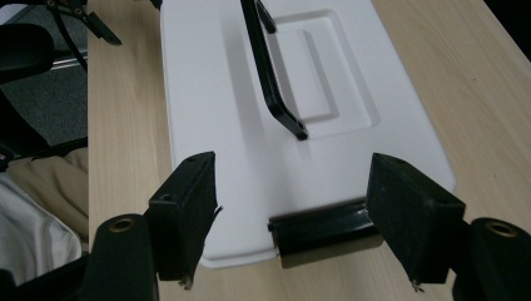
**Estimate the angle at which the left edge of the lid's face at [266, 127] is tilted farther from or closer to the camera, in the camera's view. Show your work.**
Normal (right, down, forward): (-0.01, -0.39, -0.92)
Result: 0°.

